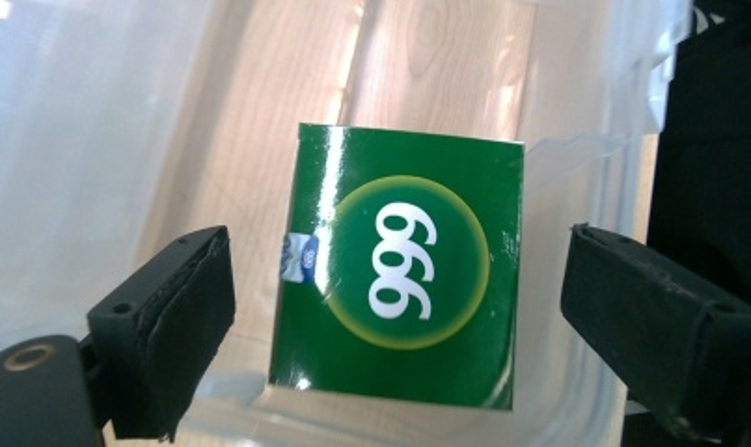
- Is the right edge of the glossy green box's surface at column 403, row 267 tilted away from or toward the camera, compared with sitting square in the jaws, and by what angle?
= 2° toward the camera
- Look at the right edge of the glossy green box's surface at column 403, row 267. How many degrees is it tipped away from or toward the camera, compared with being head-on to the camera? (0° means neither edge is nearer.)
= 5° away from the camera
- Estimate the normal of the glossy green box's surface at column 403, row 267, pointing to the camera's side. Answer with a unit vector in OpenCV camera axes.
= [0.02, -0.18, -0.98]
